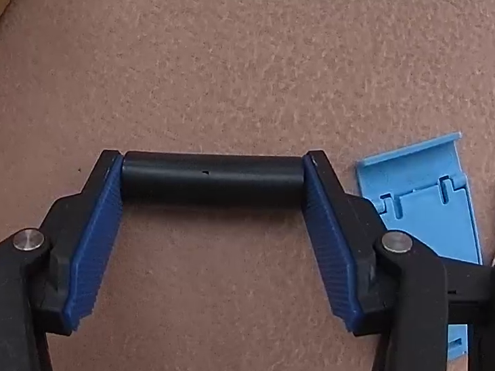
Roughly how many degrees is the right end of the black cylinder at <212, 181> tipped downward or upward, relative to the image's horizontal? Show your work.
Ends: right <304, 184>; left <121, 174>
Result: downward by 3°
